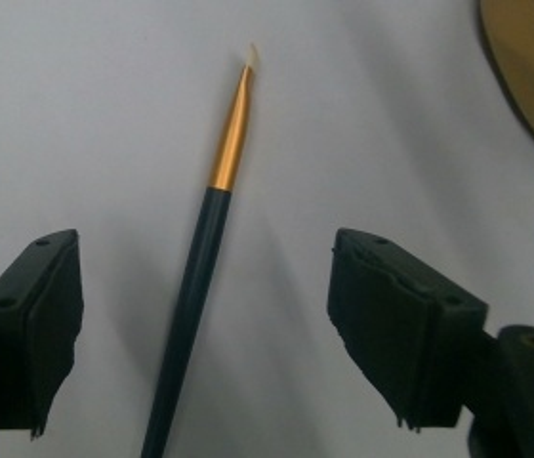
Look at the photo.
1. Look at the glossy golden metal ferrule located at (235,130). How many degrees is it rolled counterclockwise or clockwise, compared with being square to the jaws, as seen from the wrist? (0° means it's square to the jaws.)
14 degrees clockwise
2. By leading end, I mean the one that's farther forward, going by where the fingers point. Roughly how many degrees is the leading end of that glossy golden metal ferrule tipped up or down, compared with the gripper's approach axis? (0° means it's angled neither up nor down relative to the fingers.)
67 degrees up
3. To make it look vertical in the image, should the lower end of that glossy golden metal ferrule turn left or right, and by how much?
turn it 13 degrees right
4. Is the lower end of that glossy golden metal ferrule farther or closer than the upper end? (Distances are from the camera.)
closer
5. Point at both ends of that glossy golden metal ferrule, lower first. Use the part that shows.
(221,189) and (249,66)
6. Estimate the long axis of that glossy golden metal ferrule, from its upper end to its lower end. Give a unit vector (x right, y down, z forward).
[-0.21, 0.97, -0.15]
